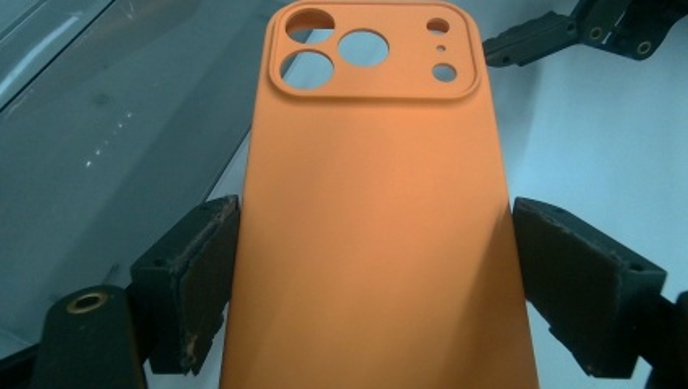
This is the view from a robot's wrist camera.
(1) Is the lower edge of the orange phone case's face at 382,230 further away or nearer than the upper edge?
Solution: nearer
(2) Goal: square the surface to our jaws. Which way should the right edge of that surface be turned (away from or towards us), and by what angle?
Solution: 0°
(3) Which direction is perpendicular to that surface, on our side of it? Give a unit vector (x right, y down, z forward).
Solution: x=0.00, y=-0.34, z=-0.94
